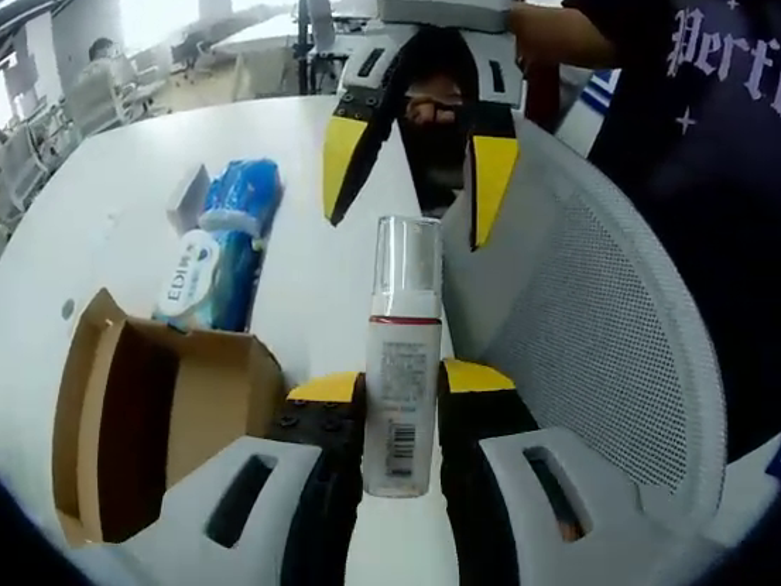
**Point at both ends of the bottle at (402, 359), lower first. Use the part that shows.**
(393, 496) and (409, 217)

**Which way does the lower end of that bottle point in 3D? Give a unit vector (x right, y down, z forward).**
[-0.06, 0.99, -0.12]

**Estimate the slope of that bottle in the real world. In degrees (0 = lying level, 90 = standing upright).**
26 degrees

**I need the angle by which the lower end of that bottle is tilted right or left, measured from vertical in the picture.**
Left by 3 degrees

